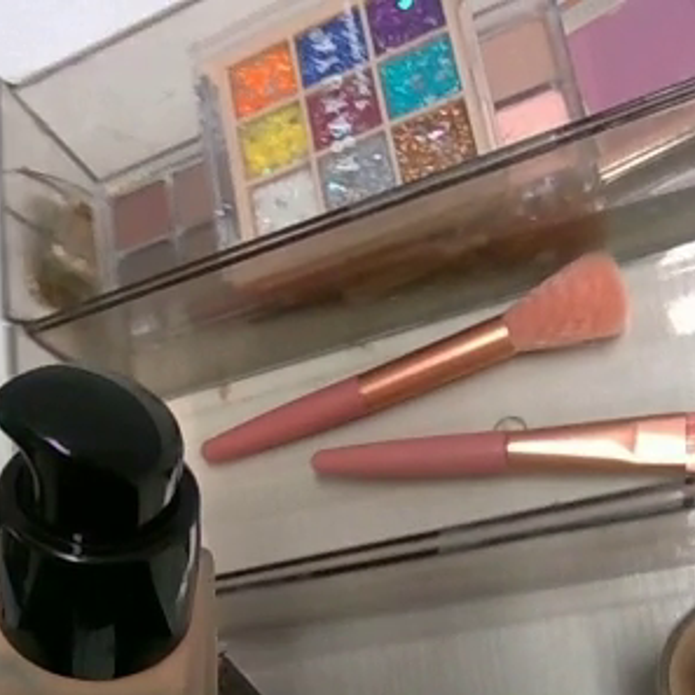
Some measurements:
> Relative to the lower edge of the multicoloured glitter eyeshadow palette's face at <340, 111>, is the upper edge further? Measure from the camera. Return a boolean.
True
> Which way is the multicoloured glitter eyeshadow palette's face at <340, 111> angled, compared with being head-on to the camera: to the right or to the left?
To the left
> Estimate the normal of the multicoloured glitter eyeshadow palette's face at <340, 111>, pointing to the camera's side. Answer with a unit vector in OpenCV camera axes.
[-0.28, -0.35, -0.90]
